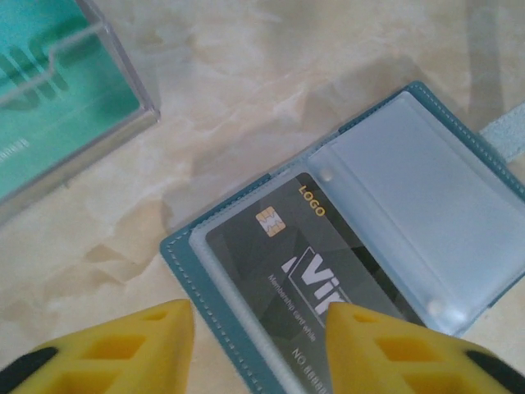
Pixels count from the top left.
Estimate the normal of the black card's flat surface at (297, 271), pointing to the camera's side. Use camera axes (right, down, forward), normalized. [0.12, -0.35, -0.93]
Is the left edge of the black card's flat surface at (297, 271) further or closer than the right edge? Closer.
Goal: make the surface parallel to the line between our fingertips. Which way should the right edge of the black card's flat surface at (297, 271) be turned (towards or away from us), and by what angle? Turn it 6 degrees towards us.
